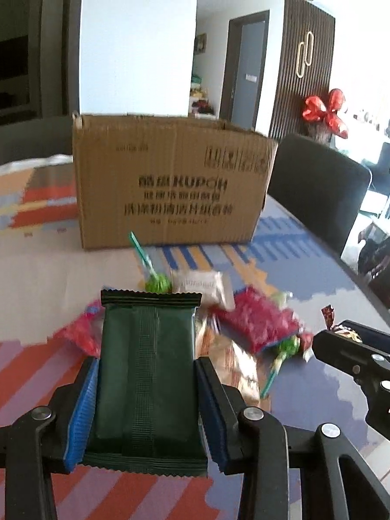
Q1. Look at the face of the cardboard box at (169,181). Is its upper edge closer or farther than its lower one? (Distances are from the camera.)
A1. Closer.

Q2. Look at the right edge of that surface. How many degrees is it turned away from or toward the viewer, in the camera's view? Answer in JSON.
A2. {"direction": "away", "degrees": 14}

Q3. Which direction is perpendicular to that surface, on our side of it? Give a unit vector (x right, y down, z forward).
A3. [0.28, 0.62, -0.74]

